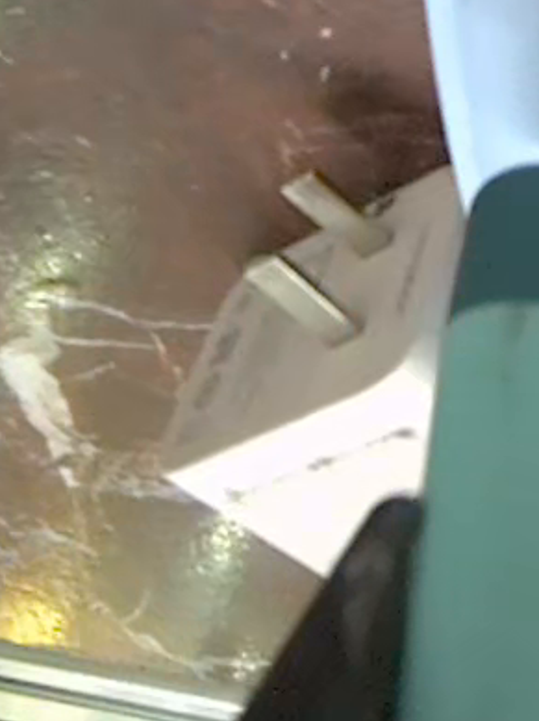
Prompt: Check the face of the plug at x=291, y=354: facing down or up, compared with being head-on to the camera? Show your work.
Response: Normal (right, down, forward): (-0.78, -0.47, -0.42)
Result: up

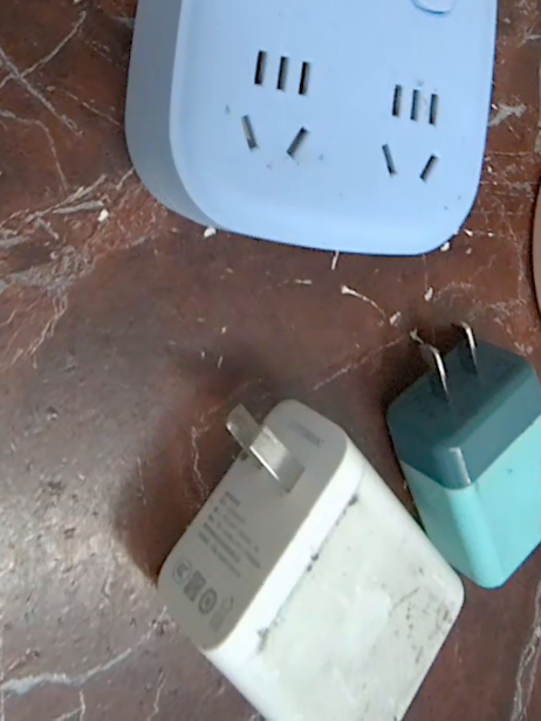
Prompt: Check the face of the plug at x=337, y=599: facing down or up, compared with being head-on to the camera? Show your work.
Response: Normal (right, down, forward): (0.54, 0.27, -0.80)
Result: down

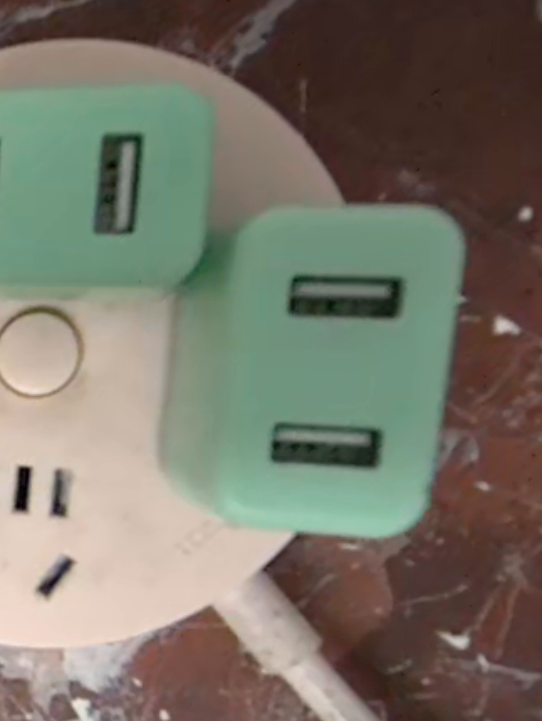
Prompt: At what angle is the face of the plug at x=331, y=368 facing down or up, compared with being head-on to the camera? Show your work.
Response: Normal (right, down, forward): (0.22, 0.03, -0.98)
Result: down by 2°

